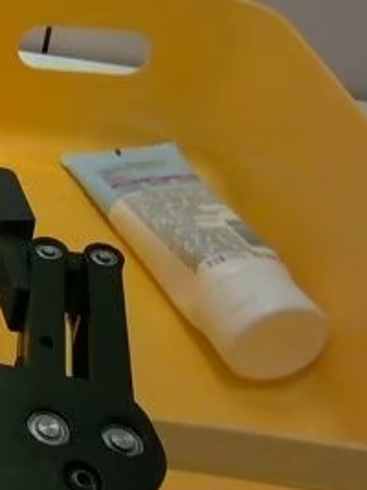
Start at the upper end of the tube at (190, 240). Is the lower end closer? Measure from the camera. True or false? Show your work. Ends: lower (302, 368); upper (95, 131)
Axis, upper to lower (right, down, forward): (0.43, 0.57, -0.70)
Result: true
